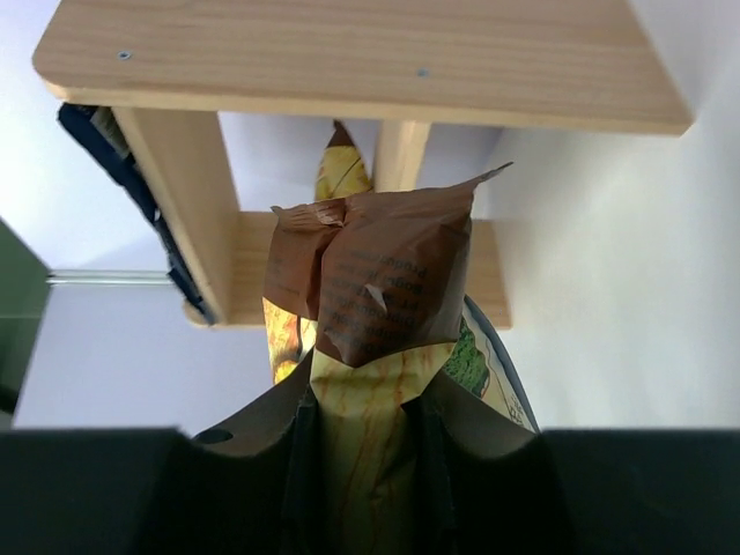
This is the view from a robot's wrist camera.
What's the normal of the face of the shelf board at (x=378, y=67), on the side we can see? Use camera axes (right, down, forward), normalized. [0.10, -0.48, -0.87]
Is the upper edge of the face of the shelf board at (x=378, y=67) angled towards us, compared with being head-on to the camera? no
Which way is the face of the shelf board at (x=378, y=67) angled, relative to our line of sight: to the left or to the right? right
